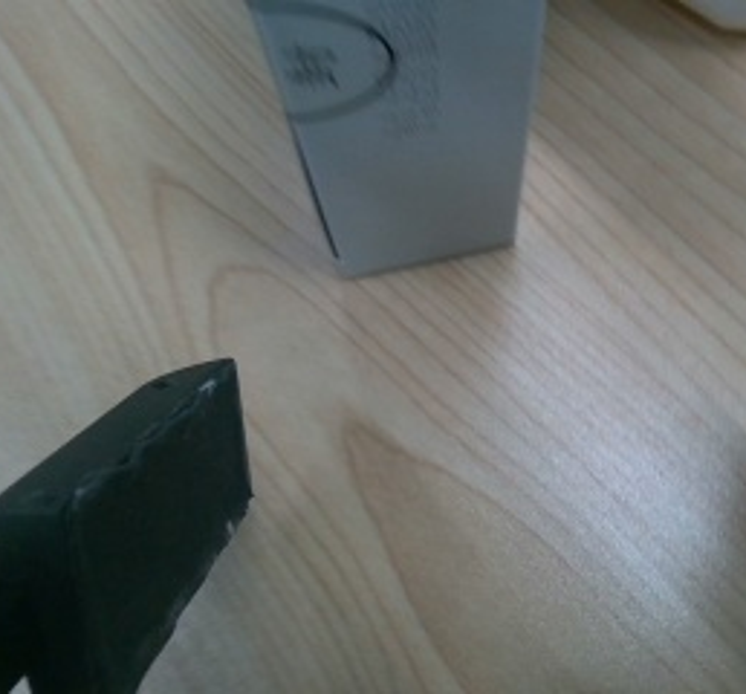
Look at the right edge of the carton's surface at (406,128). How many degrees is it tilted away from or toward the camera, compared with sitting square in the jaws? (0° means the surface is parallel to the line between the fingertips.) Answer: 16° away
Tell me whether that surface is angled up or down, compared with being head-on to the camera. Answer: down
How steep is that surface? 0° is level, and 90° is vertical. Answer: 89°
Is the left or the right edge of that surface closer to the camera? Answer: left
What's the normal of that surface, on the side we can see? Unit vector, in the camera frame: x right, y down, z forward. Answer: (0.20, 0.88, -0.44)
